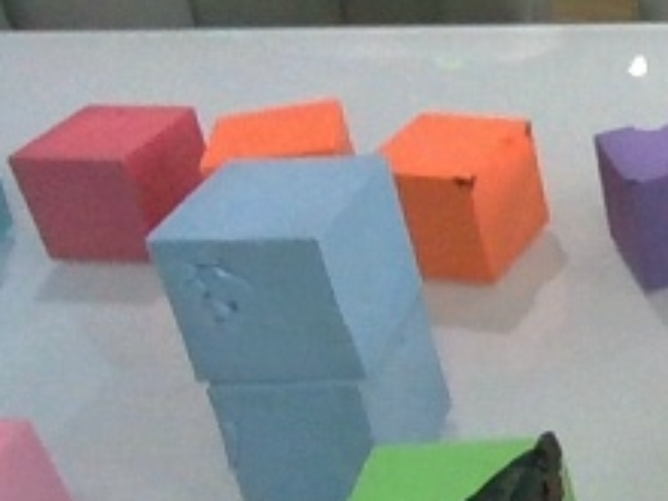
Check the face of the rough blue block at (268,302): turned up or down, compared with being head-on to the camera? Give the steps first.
Normal (right, down, forward): [-0.33, 0.57, -0.75]
Result: down

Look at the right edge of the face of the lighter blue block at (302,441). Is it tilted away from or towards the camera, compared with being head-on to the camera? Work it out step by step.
Normal (right, down, forward): [-0.36, 0.54, -0.76]
Result: towards

